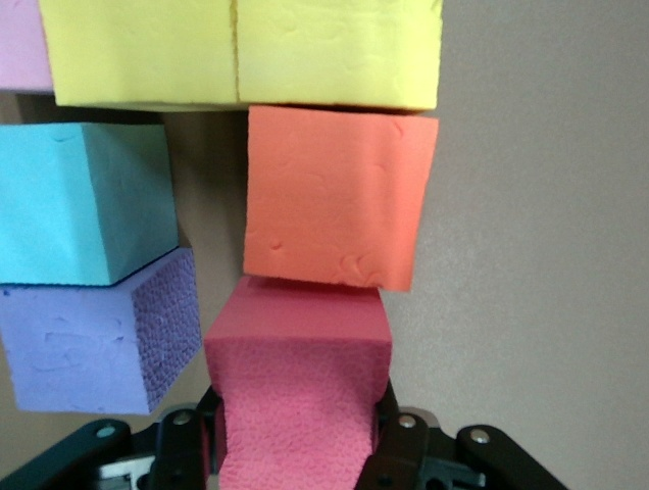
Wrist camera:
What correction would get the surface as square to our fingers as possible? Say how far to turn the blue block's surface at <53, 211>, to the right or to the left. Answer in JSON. {"turn": "right", "degrees": 4}
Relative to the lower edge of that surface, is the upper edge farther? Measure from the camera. No
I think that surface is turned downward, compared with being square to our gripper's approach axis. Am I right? Yes
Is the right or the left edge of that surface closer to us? Right
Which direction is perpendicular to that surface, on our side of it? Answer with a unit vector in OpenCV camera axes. [-0.08, 0.25, -0.96]
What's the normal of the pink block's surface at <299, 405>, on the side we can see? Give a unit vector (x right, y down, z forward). [-0.02, 0.28, -0.96]
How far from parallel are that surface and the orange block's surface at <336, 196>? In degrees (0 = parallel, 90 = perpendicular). 6°
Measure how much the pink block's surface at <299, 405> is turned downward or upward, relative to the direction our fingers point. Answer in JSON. {"direction": "down", "degrees": 12}
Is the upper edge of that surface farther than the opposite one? No
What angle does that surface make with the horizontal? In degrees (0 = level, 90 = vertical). 5°
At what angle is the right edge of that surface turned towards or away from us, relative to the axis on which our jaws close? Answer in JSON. {"direction": "none", "degrees": 0}
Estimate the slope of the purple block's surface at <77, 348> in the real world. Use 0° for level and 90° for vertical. 1°
